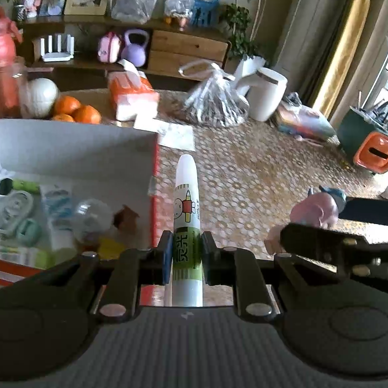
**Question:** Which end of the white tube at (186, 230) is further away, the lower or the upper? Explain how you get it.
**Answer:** Ends: upper (185, 154); lower (188, 306)
Axis, lower to upper (right, down, forward): [-0.03, -0.78, 0.62]
Result: The upper end.

